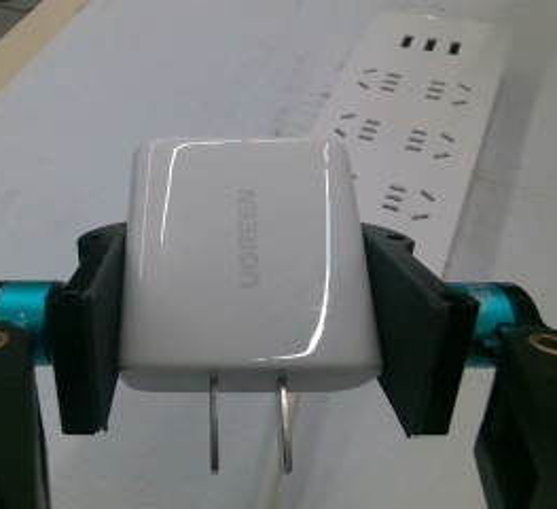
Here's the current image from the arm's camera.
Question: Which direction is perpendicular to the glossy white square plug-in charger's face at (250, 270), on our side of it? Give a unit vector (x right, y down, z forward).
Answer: [0.11, -0.42, -0.90]

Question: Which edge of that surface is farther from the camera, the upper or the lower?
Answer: the upper edge

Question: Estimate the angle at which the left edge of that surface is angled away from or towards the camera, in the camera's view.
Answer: towards the camera by 3°

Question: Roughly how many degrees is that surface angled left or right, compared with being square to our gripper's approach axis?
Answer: left by 4°

